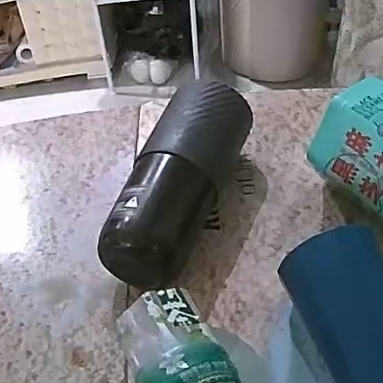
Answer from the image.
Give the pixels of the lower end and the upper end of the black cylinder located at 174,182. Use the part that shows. 123,281 and 228,86
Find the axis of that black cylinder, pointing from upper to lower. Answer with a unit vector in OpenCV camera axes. x=-0.39, y=0.76, z=-0.52
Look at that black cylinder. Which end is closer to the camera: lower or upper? The lower end
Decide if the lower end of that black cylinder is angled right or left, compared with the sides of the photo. Left
